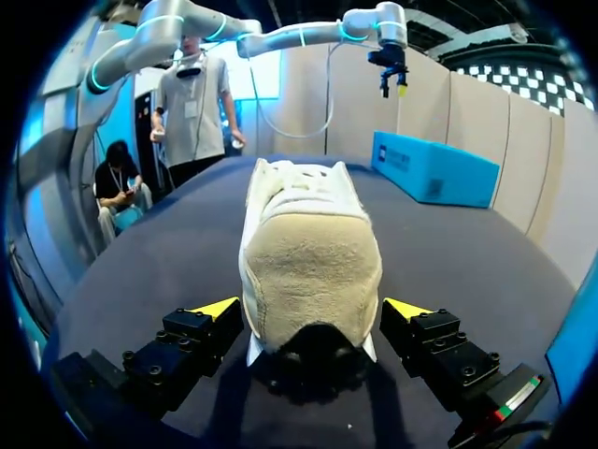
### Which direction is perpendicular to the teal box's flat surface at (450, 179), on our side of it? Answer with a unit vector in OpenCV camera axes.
(0.00, 0.48, -0.87)

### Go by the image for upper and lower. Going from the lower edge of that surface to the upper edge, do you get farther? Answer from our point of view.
No.

